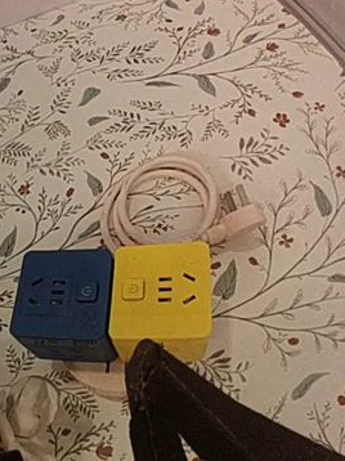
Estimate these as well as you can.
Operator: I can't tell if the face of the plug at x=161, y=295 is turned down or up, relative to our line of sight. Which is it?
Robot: up
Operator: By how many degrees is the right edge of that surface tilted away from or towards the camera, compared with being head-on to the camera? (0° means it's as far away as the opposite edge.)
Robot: towards by 2 degrees
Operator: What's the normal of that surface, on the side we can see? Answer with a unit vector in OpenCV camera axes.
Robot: [-0.03, -0.48, -0.88]
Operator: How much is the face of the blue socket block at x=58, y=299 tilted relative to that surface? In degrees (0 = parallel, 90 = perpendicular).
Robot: 1 degree
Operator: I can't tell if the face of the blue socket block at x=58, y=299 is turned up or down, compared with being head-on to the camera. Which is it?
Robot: up
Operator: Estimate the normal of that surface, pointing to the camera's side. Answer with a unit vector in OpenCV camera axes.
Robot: [-0.05, -0.47, -0.88]
